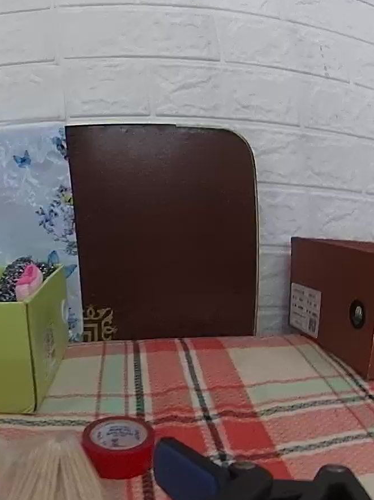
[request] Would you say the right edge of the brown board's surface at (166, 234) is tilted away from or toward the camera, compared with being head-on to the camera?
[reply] Away.
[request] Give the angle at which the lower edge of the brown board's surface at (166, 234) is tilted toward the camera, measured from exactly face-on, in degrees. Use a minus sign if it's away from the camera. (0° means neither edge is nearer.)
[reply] -1
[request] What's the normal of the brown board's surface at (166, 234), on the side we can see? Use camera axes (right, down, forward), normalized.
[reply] x=0.20, y=0.06, z=-0.98
